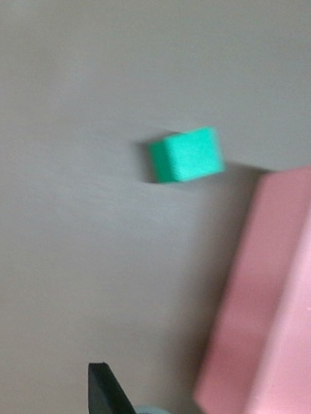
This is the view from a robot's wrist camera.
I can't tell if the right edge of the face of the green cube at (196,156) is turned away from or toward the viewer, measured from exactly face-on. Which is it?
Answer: away
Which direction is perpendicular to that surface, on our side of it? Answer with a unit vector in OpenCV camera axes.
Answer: (0.38, 0.02, -0.92)
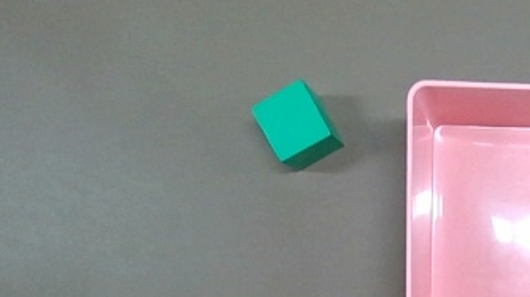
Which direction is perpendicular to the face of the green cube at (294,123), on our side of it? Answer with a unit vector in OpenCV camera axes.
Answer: (-0.33, -0.12, -0.94)
